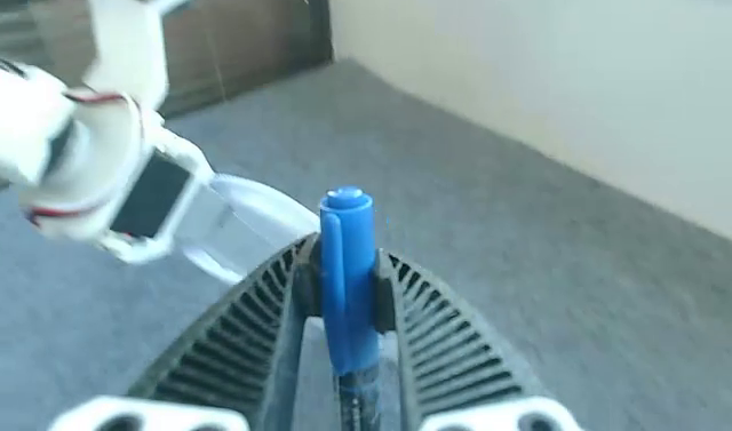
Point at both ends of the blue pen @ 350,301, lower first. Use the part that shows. 361,430 and 340,188
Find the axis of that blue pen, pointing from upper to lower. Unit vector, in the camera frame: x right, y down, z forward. (0.08, 0.94, 0.34)
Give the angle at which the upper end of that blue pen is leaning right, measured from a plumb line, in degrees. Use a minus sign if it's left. -1
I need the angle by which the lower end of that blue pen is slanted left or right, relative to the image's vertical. 5° right
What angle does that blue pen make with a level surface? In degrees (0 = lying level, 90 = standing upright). 69°
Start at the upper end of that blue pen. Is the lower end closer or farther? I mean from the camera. farther
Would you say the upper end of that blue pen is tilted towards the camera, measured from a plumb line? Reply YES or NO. NO
